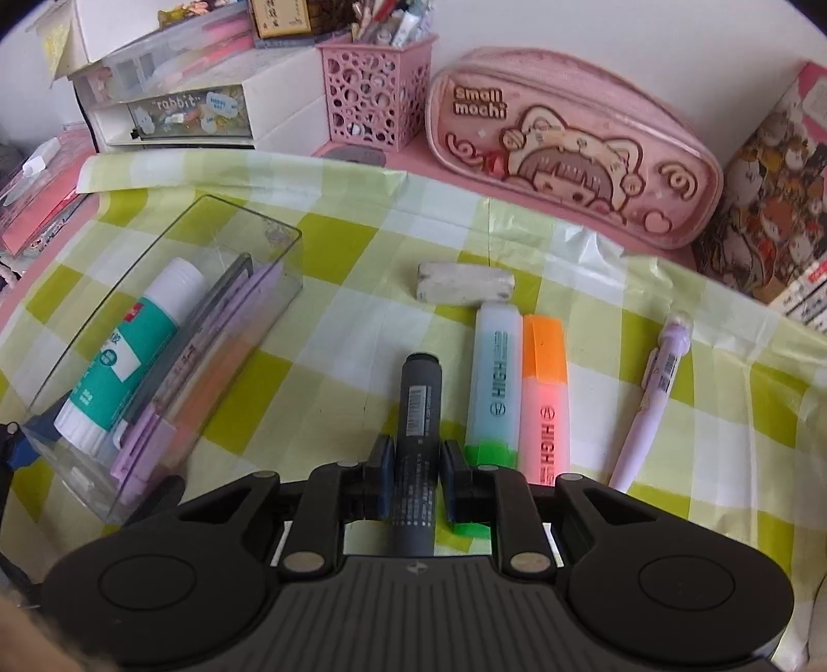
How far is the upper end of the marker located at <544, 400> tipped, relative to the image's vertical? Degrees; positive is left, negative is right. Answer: 1
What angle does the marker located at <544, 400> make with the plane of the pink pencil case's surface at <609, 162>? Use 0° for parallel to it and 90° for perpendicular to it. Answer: 80 degrees
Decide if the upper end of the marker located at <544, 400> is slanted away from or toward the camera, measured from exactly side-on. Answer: Away
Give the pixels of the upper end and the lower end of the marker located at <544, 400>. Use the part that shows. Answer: <540, 314> and <544, 485>
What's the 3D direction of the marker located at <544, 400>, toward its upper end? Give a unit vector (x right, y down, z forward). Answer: [0.13, -0.83, 0.55]
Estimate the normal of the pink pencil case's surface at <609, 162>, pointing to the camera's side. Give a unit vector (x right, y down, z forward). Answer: [-0.29, 0.76, -0.58]
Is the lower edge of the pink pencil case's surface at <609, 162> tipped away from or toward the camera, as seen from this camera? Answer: Away
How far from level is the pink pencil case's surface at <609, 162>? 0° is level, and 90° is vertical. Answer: 87 degrees
